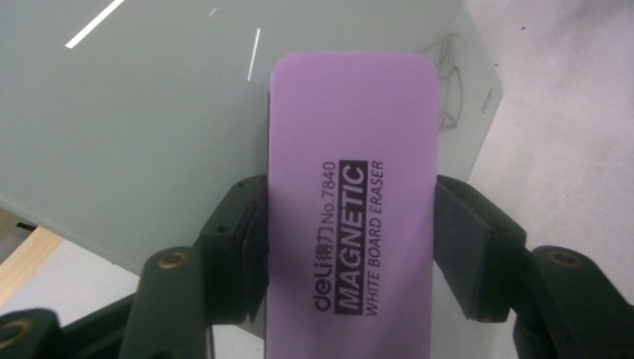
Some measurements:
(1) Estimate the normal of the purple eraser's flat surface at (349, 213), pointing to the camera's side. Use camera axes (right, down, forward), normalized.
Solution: [0.00, -0.04, -1.00]
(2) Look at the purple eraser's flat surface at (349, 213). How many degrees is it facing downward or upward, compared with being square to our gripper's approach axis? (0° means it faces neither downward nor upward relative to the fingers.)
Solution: Up by 20°
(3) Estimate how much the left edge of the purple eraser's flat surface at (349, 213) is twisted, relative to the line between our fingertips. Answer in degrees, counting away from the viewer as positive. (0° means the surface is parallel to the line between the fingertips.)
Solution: 0
